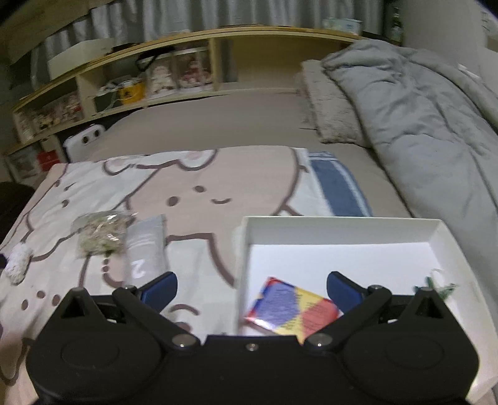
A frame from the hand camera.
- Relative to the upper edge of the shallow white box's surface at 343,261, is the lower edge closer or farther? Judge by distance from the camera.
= closer
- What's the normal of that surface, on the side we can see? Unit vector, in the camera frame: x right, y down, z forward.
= x=0.00, y=-0.76, z=-0.65
